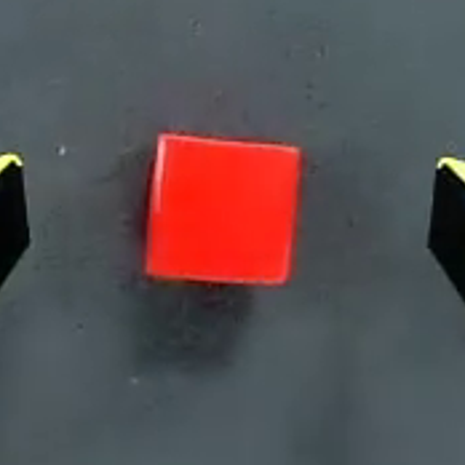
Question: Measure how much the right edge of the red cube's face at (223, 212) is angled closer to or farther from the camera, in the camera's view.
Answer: 8 deg farther from the camera

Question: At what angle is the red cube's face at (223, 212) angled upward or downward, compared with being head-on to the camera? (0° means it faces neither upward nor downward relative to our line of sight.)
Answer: 7 deg downward

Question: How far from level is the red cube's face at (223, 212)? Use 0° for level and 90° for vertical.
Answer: 1 deg

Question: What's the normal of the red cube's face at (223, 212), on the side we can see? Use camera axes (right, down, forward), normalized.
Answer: [0.15, 0.15, -0.98]

